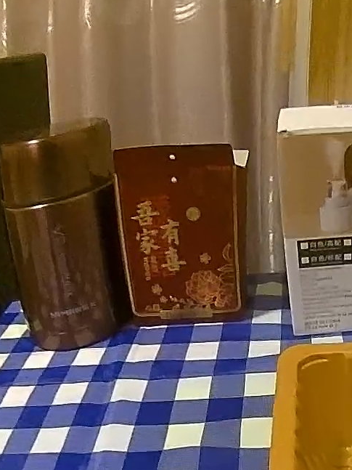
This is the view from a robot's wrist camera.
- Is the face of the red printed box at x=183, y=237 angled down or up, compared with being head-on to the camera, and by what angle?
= 20° down
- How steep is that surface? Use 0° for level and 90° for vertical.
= 89°
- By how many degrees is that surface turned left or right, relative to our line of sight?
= 11° left
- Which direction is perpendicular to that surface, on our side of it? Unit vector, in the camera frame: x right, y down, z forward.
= [-0.19, 0.34, -0.92]
